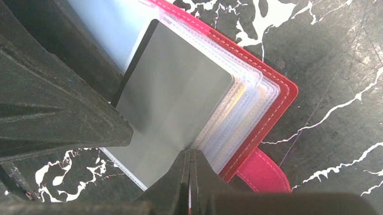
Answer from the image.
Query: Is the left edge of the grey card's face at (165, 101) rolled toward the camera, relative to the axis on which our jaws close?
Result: No
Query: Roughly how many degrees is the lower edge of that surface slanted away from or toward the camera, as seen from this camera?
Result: 9 deg away from the camera
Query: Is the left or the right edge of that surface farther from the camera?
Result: The left edge
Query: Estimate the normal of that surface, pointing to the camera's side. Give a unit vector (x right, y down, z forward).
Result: [-0.39, 0.16, -0.91]
